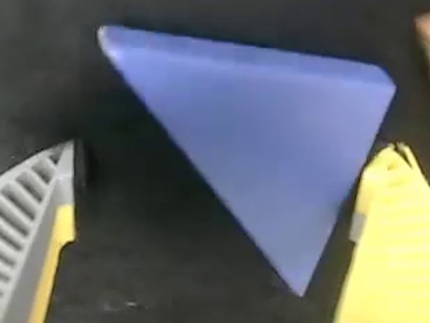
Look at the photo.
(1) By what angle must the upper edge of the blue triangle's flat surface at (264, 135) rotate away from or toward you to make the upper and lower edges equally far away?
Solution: turn it away from me by 35 degrees
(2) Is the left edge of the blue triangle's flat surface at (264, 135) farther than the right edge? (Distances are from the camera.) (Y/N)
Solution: N
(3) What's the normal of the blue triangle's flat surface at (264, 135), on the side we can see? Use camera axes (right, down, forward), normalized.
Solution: (0.14, 0.60, -0.79)
